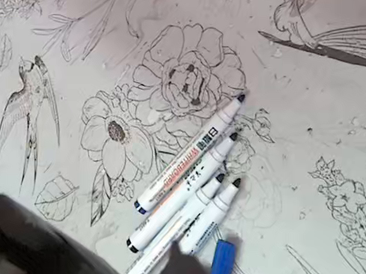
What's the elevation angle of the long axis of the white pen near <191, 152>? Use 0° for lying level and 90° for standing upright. 0 degrees
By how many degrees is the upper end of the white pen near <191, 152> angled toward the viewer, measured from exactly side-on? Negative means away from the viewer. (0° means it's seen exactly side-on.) 16
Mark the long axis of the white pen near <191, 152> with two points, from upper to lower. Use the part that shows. <244, 93> and <138, 211>
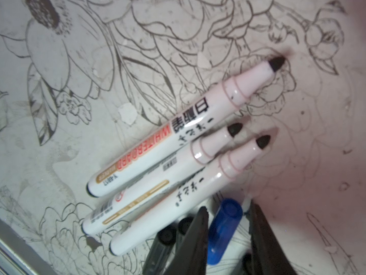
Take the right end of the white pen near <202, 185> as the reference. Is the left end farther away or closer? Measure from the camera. Farther away
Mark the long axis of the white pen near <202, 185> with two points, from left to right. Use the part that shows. <111, 252> and <270, 136>
